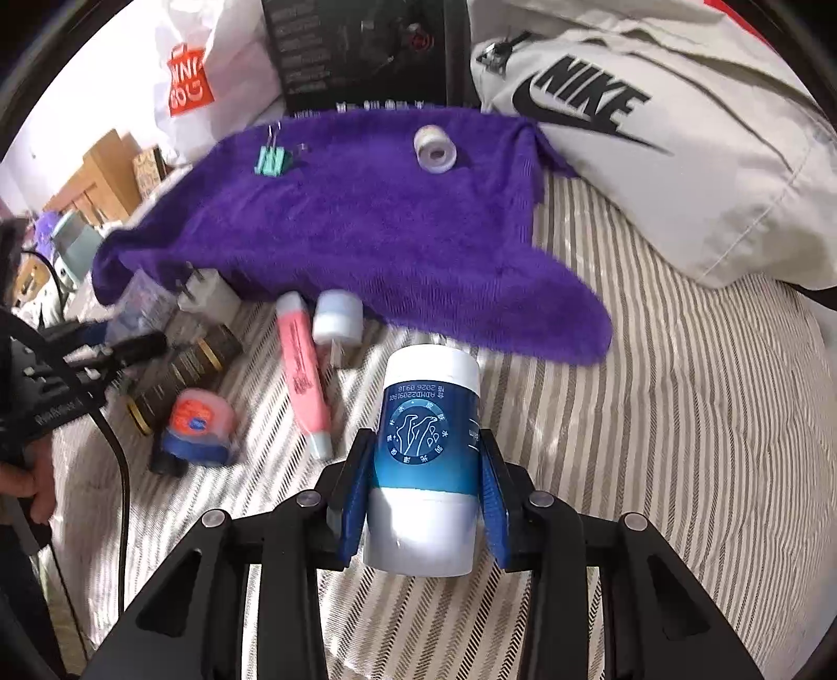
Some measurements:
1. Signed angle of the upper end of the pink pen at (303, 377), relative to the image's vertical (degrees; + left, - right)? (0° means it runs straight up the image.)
12
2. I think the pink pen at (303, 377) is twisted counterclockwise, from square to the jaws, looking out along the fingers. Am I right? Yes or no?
Yes.
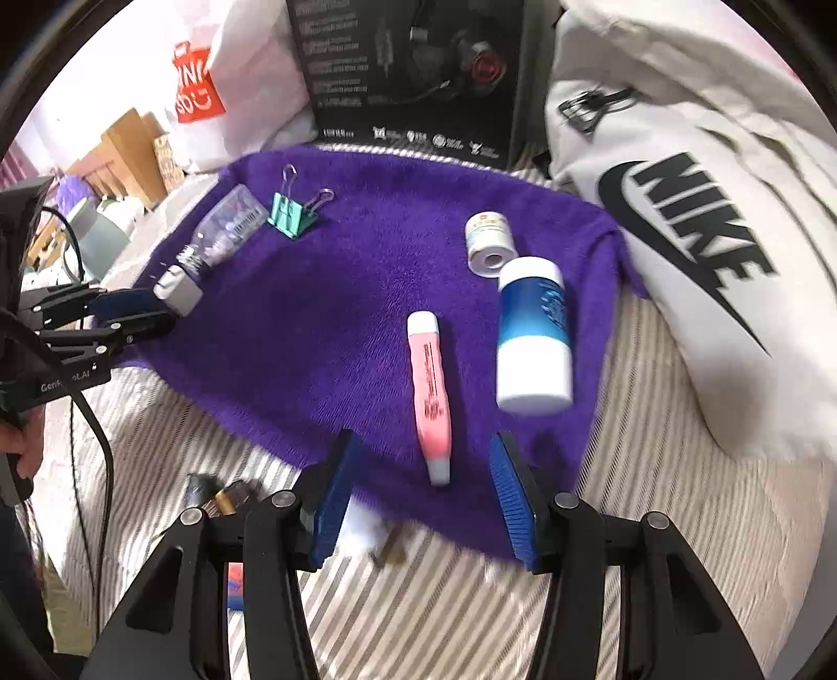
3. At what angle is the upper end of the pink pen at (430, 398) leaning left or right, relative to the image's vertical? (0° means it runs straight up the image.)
Left by 7°.
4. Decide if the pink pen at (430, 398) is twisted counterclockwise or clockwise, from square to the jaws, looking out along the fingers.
Counterclockwise.
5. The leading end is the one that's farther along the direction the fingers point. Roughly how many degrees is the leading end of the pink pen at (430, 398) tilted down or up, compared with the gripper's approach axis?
Up by 52°.
